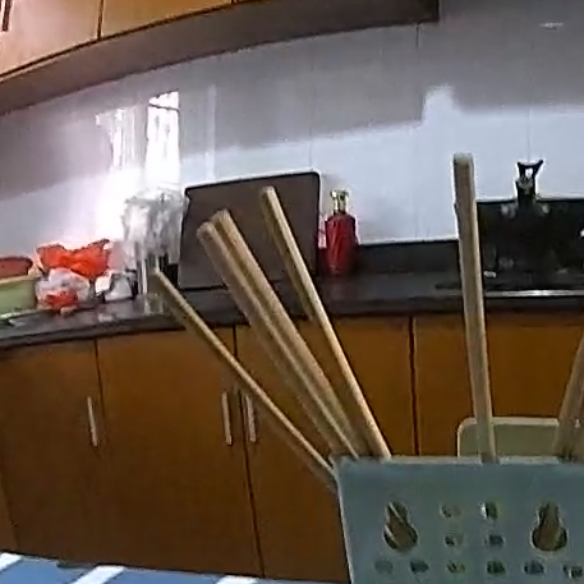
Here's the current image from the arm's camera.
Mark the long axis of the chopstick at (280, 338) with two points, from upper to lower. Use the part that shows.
(212, 217) and (352, 457)
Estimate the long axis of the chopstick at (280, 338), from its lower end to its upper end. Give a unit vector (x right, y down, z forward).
(-0.46, -0.81, -0.37)
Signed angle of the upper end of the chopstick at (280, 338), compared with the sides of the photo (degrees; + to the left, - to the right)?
30
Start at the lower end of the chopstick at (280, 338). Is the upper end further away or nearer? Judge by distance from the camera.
Nearer
